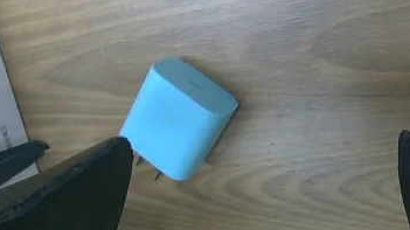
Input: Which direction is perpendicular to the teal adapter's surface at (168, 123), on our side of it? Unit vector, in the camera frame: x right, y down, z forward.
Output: [-0.45, 0.29, -0.85]
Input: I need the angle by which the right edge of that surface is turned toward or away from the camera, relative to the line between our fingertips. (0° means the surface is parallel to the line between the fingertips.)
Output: 18 degrees toward the camera
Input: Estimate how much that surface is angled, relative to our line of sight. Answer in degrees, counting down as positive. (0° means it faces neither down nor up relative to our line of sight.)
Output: 21
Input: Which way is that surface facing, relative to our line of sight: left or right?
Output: Left
